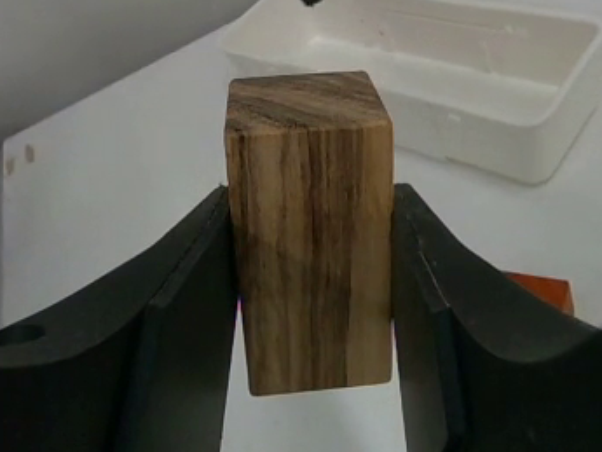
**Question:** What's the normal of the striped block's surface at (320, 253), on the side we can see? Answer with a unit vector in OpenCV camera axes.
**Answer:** [0.06, 0.50, -0.86]

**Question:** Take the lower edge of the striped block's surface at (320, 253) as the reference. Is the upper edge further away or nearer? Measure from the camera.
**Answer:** nearer

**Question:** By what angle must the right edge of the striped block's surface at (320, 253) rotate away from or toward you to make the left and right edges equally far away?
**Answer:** turn it toward me by 6°

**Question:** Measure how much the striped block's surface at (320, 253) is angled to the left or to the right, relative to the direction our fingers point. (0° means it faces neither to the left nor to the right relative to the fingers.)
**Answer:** to the right by 8°

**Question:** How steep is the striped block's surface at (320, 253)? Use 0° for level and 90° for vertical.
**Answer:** 74°

